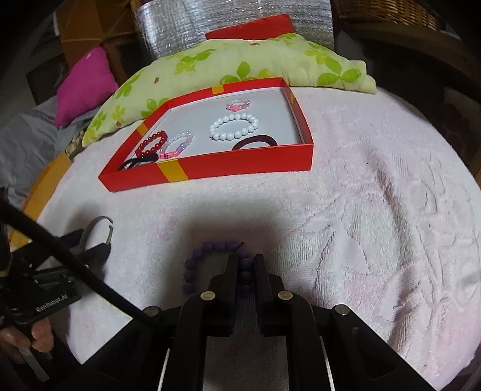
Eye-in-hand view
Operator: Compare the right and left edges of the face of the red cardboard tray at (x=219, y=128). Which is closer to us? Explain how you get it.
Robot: Normal (right, down, forward): x=-0.18, y=-0.65, z=-0.74
Result: right
